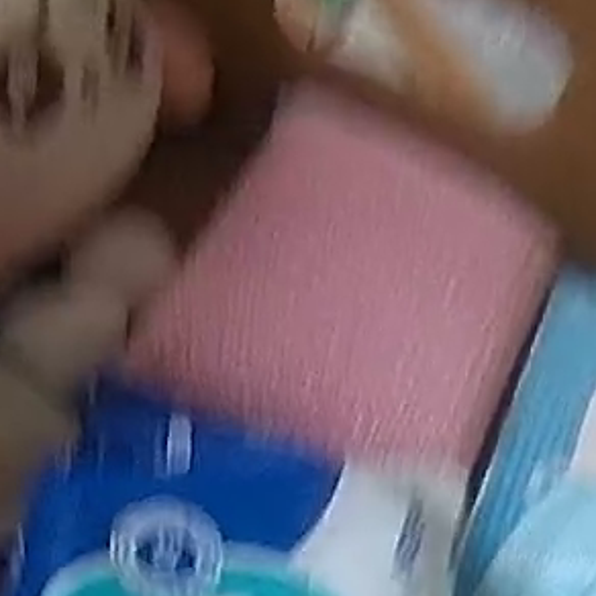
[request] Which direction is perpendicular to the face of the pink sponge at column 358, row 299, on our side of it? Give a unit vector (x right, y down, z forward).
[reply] x=0.19, y=-0.63, z=-0.76
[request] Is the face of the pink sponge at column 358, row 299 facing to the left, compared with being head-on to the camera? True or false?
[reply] False
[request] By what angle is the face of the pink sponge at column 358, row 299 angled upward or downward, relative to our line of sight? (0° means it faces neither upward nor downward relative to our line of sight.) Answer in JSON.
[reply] {"direction": "up", "degrees": 40}
